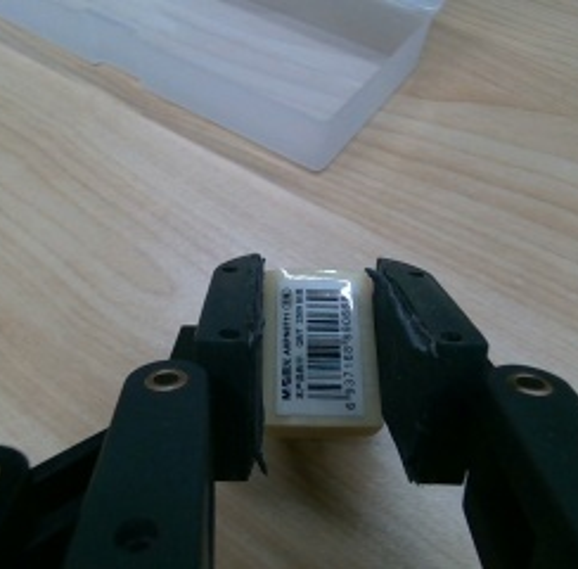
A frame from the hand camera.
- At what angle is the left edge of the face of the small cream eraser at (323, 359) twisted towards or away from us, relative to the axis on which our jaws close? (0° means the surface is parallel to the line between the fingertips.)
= 1 deg towards us
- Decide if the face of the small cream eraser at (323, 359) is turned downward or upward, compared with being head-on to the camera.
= Upward
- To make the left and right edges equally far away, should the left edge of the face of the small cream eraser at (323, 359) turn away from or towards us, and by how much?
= Turn it 7 deg away from us
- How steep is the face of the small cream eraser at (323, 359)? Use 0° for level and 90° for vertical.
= 4 deg
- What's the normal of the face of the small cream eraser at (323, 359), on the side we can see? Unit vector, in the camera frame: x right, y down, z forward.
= x=0.05, y=-0.48, z=-0.88
